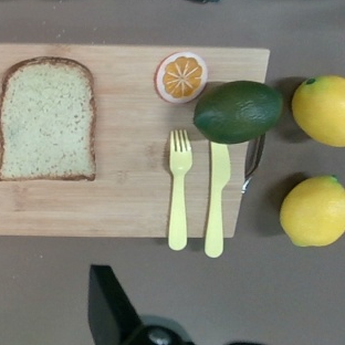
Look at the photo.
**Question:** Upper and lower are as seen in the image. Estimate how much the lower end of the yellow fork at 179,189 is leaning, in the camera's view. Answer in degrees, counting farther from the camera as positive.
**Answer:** 29

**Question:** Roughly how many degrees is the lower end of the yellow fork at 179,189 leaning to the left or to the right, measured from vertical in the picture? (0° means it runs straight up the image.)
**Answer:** Left by 3°

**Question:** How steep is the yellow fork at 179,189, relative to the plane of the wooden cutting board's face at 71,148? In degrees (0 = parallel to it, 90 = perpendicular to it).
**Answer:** 2°

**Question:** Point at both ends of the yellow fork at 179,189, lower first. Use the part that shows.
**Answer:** 175,250 and 182,129

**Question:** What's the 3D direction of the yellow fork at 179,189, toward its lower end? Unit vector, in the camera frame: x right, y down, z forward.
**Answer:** x=-0.06, y=0.89, z=0.44

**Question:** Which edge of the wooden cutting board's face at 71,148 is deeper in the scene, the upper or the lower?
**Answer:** Lower

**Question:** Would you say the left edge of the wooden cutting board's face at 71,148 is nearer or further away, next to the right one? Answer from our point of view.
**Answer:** Nearer

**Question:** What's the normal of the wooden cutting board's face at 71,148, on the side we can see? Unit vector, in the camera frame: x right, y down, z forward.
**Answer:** x=0.35, y=0.40, z=-0.85

